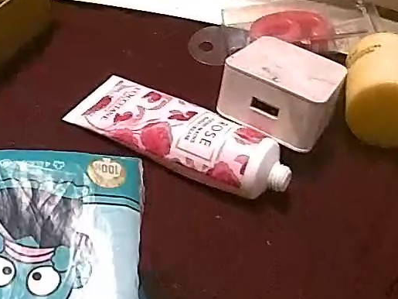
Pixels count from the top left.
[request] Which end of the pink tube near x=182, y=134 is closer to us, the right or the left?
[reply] The right end.
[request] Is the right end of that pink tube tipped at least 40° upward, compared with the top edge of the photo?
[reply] Nope.
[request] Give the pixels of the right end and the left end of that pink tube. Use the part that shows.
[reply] x=288, y=183 and x=75, y=88
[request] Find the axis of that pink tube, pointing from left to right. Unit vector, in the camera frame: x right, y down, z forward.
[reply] [0.80, 0.36, -0.48]
